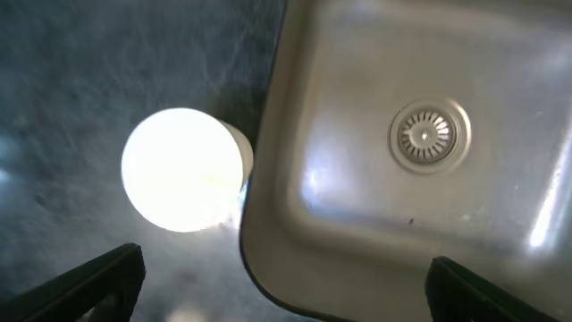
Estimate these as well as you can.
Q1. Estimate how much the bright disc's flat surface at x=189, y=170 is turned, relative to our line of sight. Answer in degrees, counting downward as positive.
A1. 7

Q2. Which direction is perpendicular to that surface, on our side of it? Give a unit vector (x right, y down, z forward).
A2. x=-0.03, y=0.09, z=-1.00

